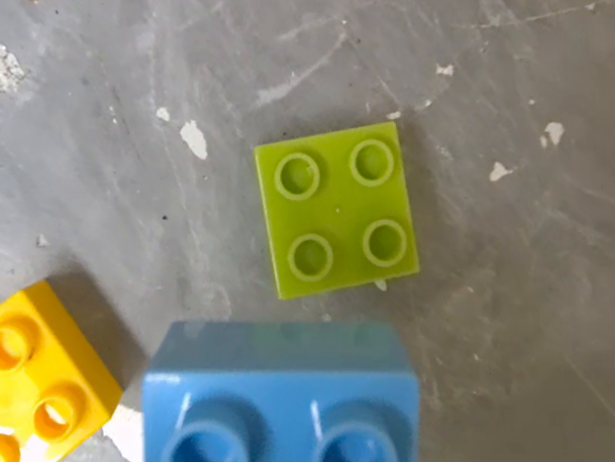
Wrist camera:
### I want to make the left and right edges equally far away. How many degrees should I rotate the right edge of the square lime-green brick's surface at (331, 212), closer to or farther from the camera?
Turn it closer to the camera by 14 degrees

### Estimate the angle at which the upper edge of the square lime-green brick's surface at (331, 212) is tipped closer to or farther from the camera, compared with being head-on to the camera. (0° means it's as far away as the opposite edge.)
Closer by 2 degrees

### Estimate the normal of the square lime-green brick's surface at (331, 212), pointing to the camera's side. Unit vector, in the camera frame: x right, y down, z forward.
x=0.20, y=0.05, z=-0.98

